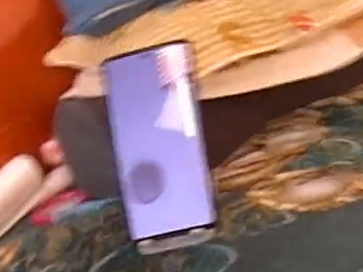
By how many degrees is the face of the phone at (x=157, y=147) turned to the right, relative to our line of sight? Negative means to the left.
-14
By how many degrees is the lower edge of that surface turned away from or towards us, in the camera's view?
1 degree towards us
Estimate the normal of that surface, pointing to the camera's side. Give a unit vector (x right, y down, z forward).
[-0.20, -0.04, -0.98]
